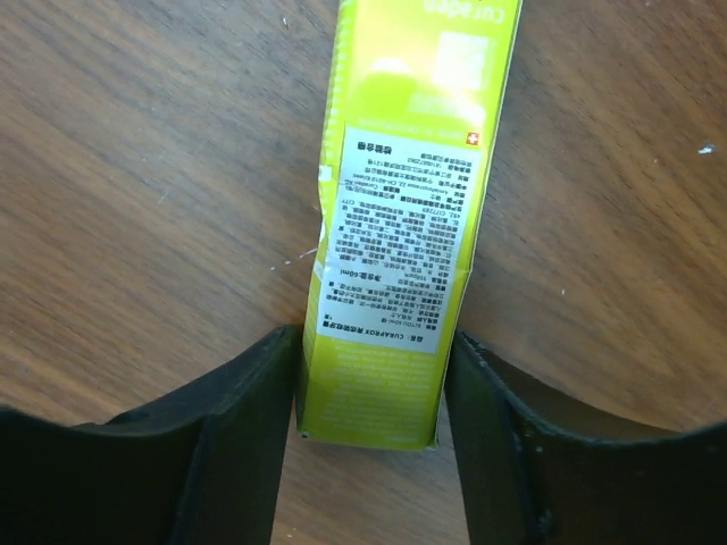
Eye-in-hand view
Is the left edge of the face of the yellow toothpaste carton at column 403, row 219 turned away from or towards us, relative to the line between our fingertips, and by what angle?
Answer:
0°
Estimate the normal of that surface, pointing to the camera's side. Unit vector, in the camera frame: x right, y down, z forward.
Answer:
[-0.03, 0.22, -0.97]
